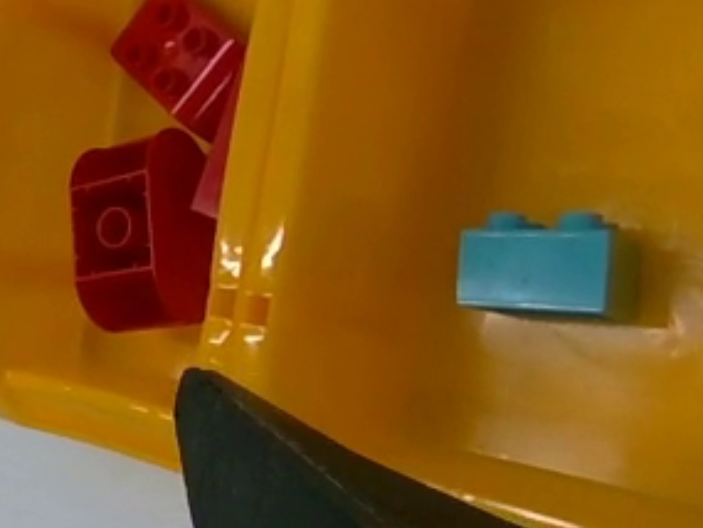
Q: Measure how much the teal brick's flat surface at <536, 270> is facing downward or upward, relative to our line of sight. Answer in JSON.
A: {"direction": "up", "degrees": 8}
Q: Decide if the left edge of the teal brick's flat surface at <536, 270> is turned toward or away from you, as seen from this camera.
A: away
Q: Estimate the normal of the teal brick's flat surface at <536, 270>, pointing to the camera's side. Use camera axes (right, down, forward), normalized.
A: [-0.34, -0.14, -0.93]
